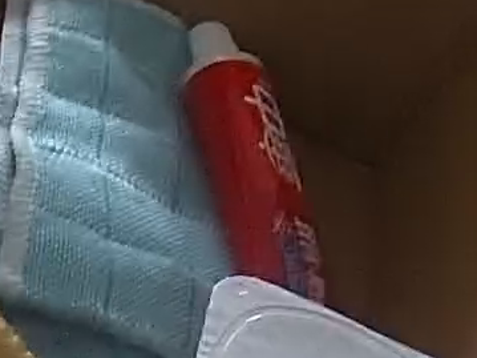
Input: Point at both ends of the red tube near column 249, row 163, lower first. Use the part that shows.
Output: column 292, row 306 and column 203, row 22
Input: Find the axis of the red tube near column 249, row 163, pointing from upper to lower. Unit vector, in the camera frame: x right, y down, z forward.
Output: (0.22, 0.79, -0.57)
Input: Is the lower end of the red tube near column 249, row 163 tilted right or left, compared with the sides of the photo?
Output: Right.
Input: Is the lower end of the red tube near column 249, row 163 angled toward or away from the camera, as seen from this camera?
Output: Toward.
